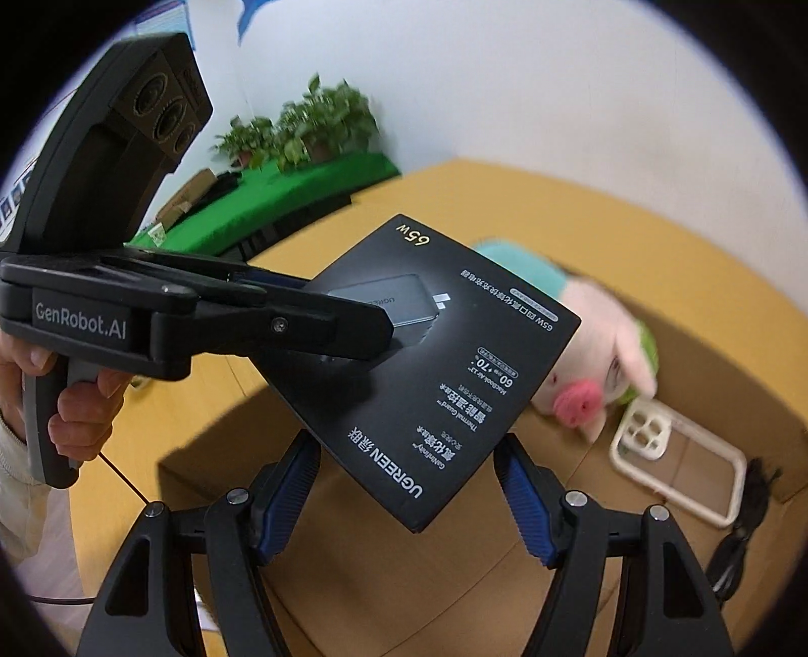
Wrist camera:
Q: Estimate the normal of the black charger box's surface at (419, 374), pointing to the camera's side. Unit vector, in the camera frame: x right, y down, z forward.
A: [-0.10, -0.52, -0.85]
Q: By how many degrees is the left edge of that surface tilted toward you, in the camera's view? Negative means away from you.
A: -3
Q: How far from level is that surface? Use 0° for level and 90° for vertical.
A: 15 degrees
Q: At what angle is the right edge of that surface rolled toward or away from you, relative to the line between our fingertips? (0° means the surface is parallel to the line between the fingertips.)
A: 5 degrees toward
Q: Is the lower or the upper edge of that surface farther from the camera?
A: upper
